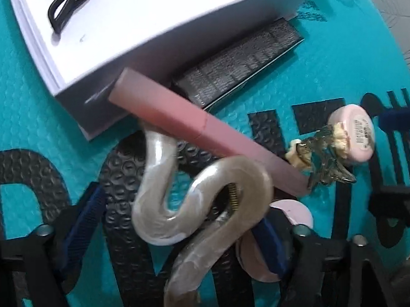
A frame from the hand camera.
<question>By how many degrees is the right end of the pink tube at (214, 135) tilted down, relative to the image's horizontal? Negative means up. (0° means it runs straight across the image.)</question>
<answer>27</answer>
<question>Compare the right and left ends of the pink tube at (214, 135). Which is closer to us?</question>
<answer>left</answer>
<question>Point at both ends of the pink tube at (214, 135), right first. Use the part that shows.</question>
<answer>(311, 187) and (114, 84)</answer>
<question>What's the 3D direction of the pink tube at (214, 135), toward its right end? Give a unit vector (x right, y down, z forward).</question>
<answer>x=0.80, y=0.38, z=0.47</answer>
